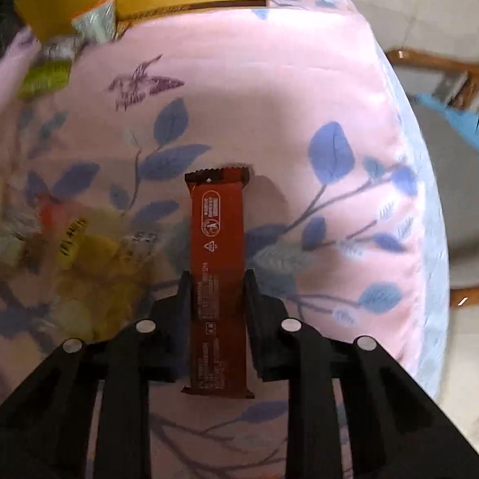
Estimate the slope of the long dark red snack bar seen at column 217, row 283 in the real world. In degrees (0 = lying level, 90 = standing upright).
5 deg
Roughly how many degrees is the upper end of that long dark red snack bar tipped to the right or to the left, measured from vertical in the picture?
0 deg
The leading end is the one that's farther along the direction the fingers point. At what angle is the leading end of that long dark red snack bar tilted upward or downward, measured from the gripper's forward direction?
up by 52 deg
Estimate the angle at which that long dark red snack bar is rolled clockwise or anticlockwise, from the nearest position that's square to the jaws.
anticlockwise by 1 deg
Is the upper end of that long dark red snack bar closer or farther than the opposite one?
farther
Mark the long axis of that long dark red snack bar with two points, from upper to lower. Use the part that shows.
column 216, row 166 and column 218, row 399
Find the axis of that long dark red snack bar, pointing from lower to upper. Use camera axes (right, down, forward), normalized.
(-0.04, -0.95, 0.31)
